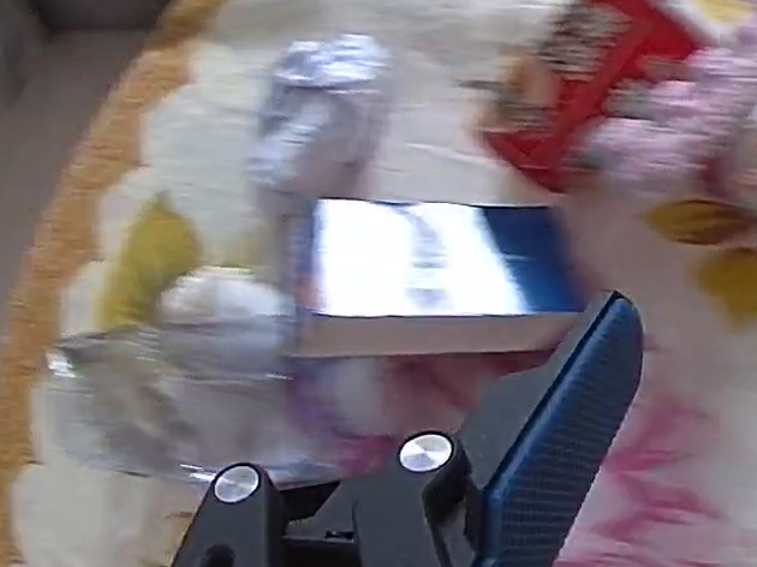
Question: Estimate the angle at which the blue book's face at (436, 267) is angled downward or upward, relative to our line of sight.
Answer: upward by 44 degrees

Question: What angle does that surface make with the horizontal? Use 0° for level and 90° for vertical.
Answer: 31 degrees

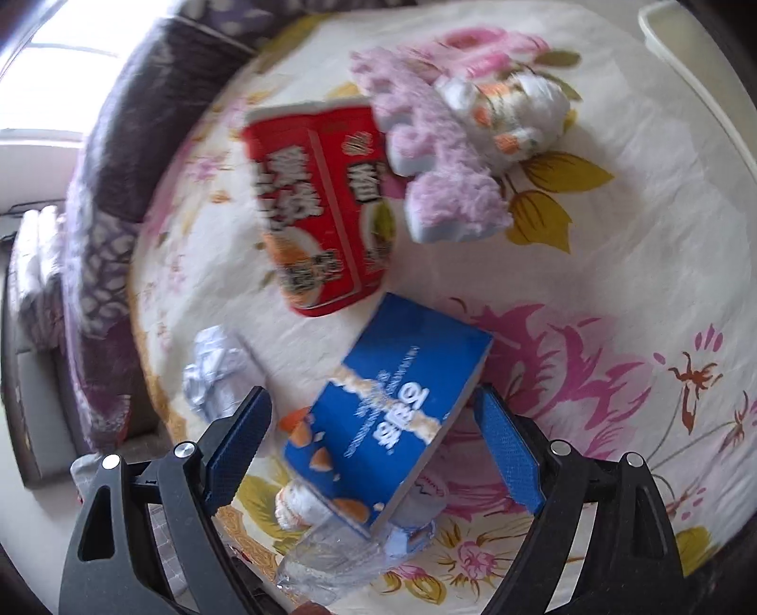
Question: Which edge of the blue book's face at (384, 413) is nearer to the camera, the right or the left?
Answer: the right edge

